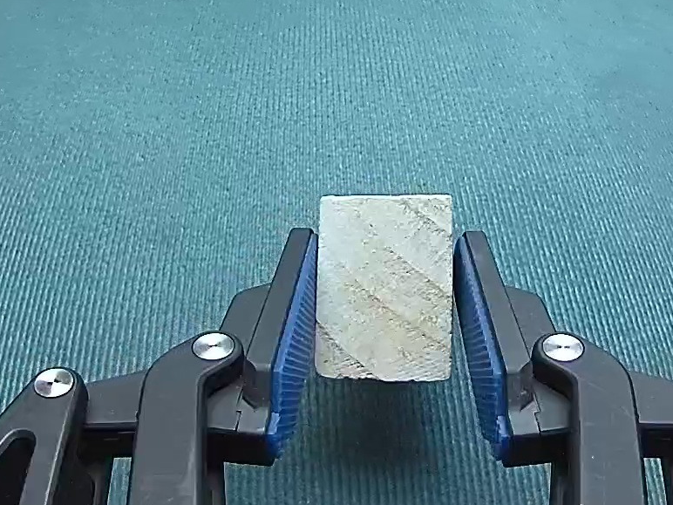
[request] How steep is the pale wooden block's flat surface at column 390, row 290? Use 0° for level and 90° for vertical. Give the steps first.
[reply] Normal (right, down, forward): [-0.18, -0.13, -0.98]
Up: [0.06, -0.48, -0.87]
Result: 25 deg
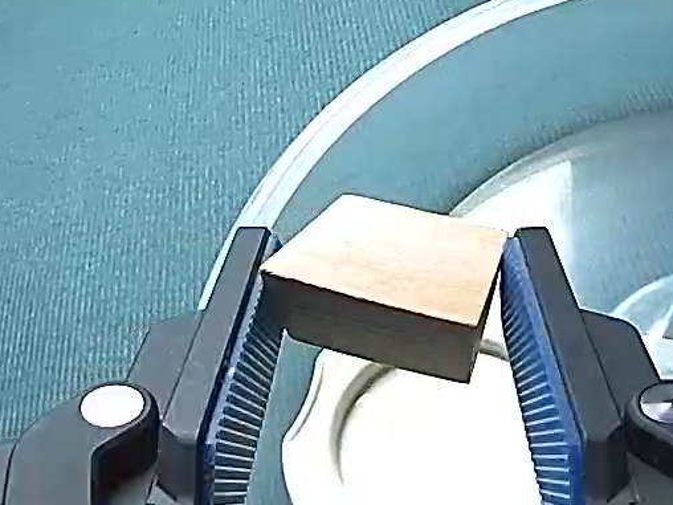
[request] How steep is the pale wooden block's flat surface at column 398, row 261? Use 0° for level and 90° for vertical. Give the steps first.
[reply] Normal (right, down, forward): [0.03, -0.74, -0.68]
Up: [-0.27, -0.54, -0.80]
Result: 22 deg
